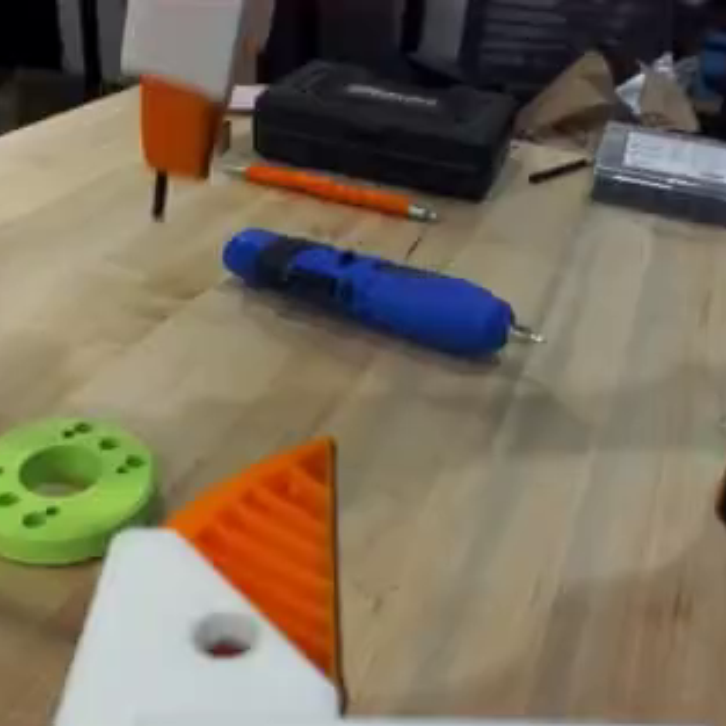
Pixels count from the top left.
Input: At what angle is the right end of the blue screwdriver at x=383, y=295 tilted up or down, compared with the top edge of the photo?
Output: down by 17 degrees
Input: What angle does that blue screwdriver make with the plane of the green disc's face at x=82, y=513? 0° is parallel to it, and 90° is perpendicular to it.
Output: 2 degrees
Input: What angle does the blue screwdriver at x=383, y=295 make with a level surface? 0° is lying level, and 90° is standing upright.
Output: 2 degrees
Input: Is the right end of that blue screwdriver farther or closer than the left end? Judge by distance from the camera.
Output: closer
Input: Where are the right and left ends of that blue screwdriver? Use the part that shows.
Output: x=542, y=344 and x=224, y=247
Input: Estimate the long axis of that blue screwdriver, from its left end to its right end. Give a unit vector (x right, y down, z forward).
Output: [0.88, 0.30, -0.36]
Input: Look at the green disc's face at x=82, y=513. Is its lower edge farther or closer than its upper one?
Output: closer
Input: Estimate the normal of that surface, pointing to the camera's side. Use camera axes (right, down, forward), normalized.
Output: [0.11, -0.84, -0.53]
